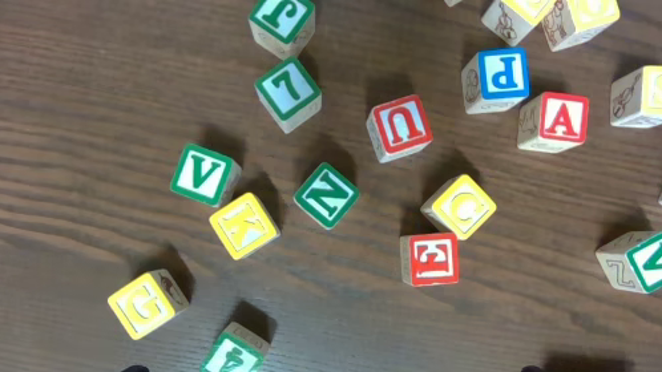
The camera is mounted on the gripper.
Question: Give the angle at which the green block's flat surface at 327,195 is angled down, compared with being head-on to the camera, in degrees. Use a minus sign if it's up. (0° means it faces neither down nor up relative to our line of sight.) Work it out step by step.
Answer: Normal (right, down, forward): (0.03, -0.14, -0.99)
Result: -6

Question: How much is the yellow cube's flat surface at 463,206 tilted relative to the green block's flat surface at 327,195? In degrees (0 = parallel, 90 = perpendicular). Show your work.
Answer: Normal (right, down, forward): (0.03, -0.11, -0.99)
Other normal: (0.03, -0.14, -0.99)
Result: 2 degrees

